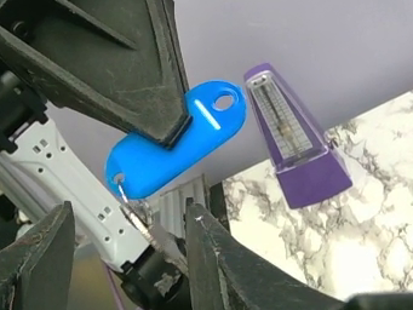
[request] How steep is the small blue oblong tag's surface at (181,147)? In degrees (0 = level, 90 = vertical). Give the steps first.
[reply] Normal (right, down, forward): [-0.21, -0.39, -0.90]
Up: [-0.48, -0.72, -0.50]
Result: 34°
